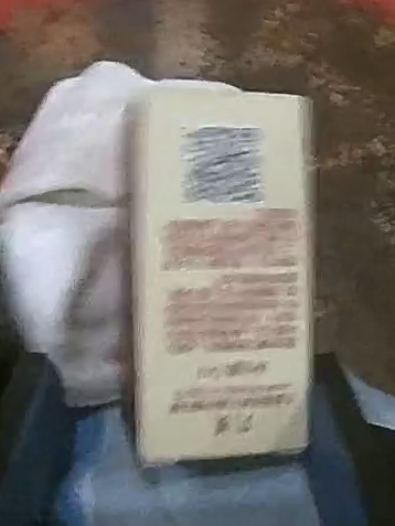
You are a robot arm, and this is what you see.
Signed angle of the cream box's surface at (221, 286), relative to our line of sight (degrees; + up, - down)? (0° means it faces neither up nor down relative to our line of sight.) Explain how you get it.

Normal (right, down, forward): (0.10, -0.06, -0.99)
Result: 1

